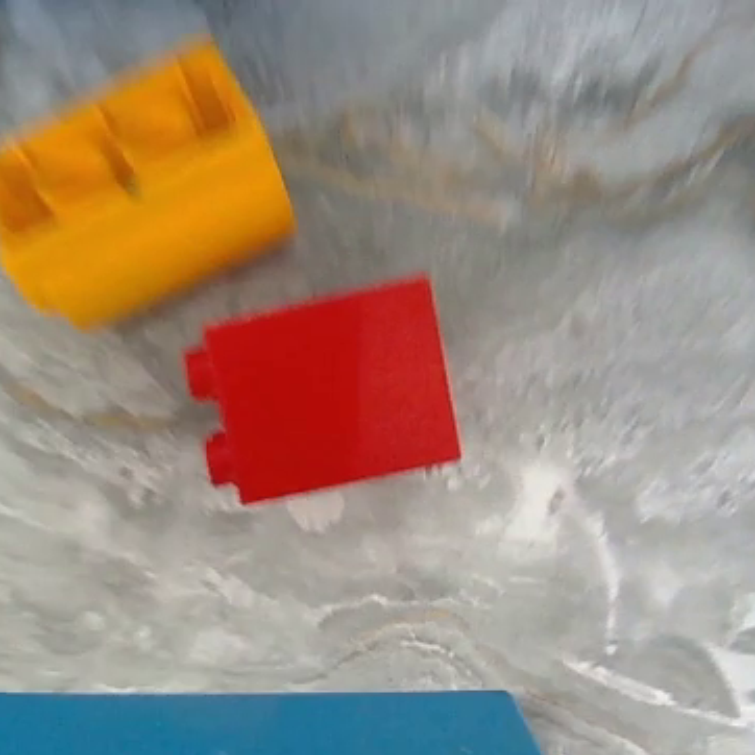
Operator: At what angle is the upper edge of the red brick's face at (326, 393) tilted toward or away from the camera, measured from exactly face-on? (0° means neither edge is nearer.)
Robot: 3° toward
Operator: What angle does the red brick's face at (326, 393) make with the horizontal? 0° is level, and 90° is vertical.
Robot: 1°
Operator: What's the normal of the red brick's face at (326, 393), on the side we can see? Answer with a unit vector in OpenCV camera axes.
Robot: [0.11, 0.04, -0.99]
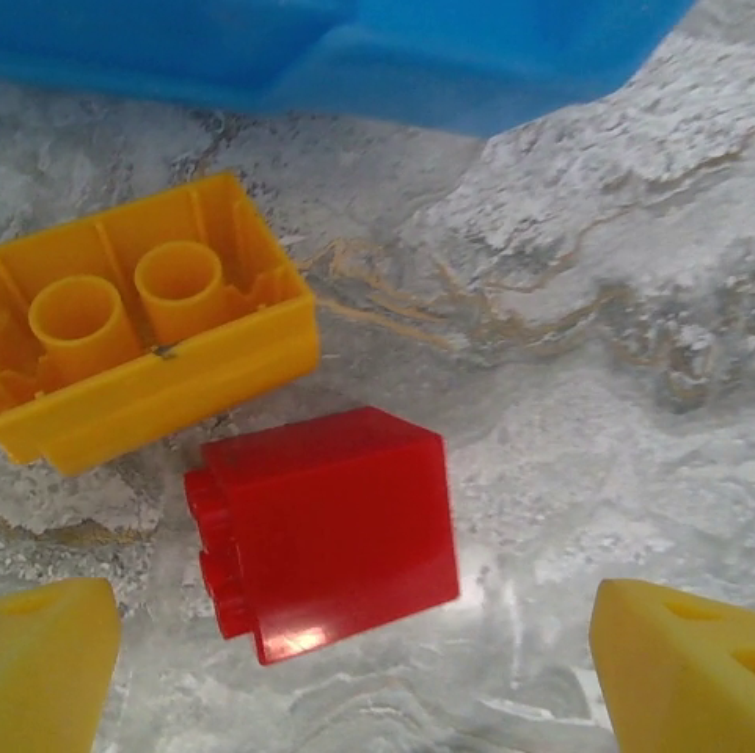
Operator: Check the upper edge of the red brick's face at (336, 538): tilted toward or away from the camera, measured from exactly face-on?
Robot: Toward
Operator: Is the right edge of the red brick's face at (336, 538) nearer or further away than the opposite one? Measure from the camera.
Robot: Further away
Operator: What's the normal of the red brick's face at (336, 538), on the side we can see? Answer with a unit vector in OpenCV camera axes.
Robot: [0.39, 0.12, -0.91]
